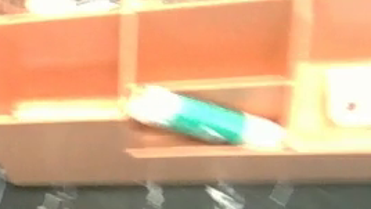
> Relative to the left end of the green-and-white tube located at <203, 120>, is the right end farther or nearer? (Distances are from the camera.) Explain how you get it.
Ends: right <282, 143>; left <129, 100>
Axis, left to right (right, down, forward): x=0.84, y=0.27, z=0.46
Result: farther
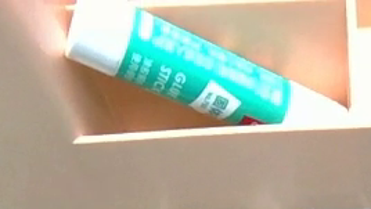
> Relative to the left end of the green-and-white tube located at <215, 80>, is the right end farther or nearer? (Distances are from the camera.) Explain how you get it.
Ends: right <343, 123>; left <68, 32>
Axis, left to right (right, down, forward): x=0.95, y=0.23, z=0.22
Result: farther
